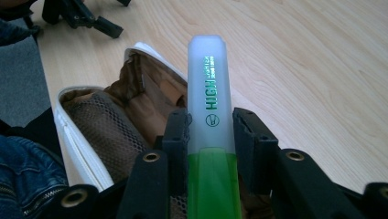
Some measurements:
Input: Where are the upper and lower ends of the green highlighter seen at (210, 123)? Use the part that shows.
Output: (205, 35) and (217, 218)
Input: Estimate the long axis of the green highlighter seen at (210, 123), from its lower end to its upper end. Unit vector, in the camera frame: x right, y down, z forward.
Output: [-0.02, -0.86, 0.50]
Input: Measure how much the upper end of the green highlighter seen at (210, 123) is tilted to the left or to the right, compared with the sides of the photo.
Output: left by 4 deg
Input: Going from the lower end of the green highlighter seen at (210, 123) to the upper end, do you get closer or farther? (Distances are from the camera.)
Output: farther
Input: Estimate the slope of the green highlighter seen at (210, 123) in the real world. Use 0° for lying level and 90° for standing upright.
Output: 4 deg
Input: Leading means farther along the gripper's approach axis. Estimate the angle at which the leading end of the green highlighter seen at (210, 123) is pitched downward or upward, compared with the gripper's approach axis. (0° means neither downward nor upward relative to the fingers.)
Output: up by 42 deg
